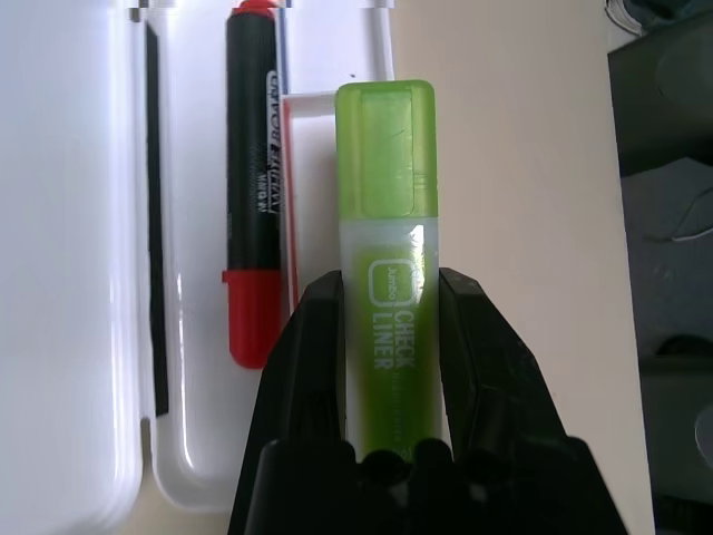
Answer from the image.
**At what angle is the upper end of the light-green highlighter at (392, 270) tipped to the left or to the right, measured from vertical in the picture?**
to the left by 1 degree

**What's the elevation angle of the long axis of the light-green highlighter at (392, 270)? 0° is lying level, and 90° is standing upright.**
10 degrees

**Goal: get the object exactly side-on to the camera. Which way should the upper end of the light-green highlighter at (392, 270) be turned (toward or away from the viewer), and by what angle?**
turn it away from the viewer by 6 degrees

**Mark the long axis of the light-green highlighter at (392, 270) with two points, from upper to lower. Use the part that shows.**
(390, 81) and (393, 459)

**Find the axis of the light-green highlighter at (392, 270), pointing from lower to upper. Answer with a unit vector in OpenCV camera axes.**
(-0.02, -1.00, -0.07)

